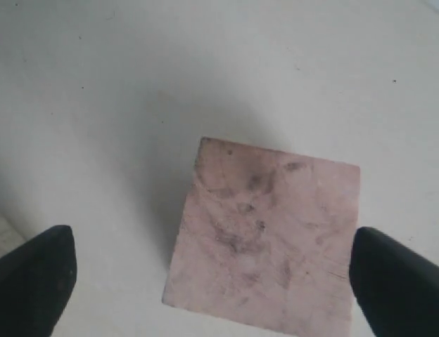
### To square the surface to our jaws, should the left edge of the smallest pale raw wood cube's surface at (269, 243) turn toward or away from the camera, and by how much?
turn it toward the camera by 3°

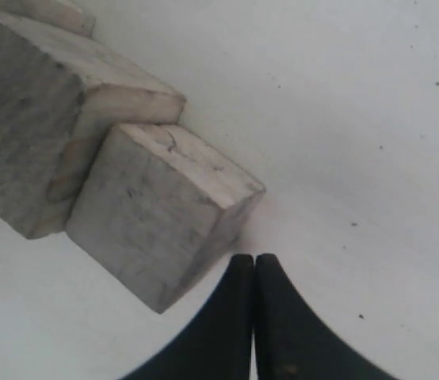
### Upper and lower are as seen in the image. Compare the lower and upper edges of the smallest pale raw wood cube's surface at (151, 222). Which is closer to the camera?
upper

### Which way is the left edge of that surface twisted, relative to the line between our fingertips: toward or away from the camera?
away

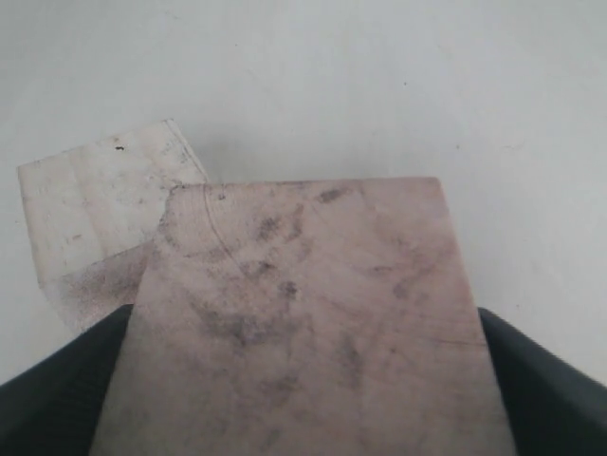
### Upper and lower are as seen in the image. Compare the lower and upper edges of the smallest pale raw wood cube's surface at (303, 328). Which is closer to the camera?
lower

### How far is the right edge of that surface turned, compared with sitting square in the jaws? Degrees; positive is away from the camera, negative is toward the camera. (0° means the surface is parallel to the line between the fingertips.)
-5

